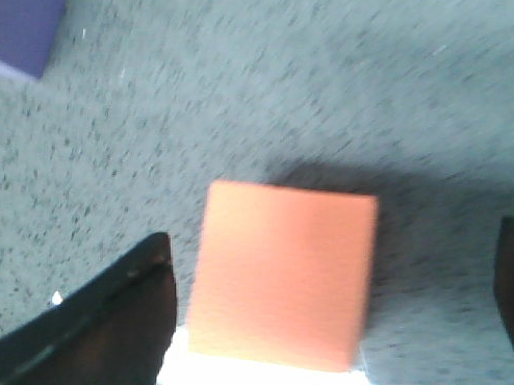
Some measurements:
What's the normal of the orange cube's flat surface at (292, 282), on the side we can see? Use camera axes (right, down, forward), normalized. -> (-0.23, -0.04, -0.97)
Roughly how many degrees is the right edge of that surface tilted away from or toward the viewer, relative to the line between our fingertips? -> 5° toward
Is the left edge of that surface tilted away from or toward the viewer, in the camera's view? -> away
